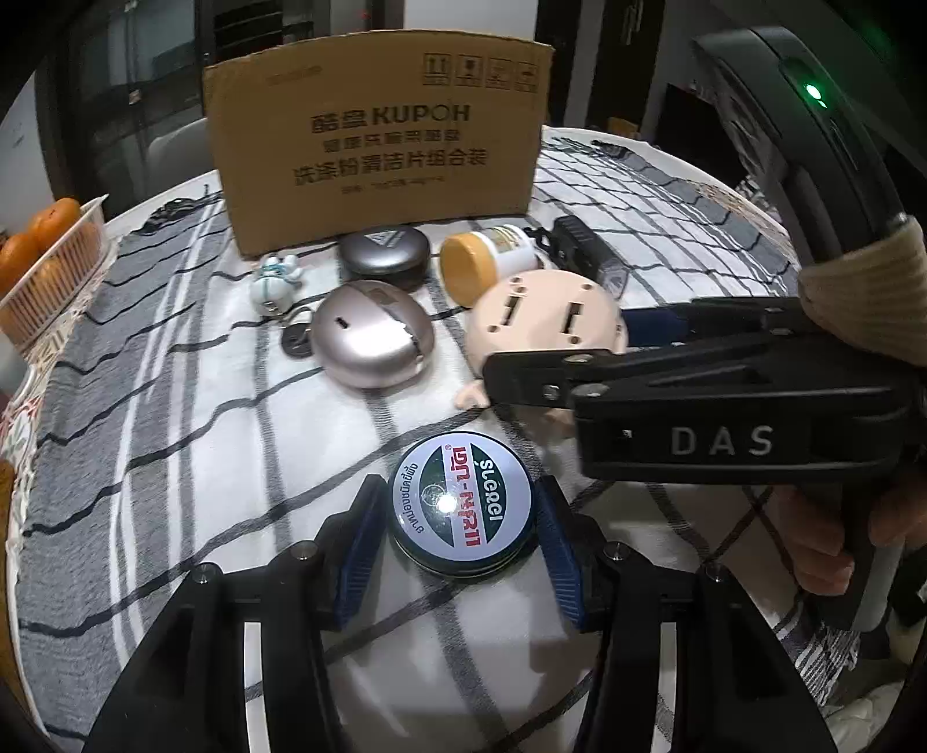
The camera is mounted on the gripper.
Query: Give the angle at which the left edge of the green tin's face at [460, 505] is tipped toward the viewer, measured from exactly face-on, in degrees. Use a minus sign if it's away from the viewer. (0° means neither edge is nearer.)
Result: 3
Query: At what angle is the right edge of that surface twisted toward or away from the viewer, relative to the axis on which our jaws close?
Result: away from the viewer by 1 deg
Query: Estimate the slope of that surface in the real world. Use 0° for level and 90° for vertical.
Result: 1 deg
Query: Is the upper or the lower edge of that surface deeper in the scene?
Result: the upper edge
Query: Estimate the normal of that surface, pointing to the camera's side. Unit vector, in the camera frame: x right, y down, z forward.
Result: [0.05, -0.62, -0.78]
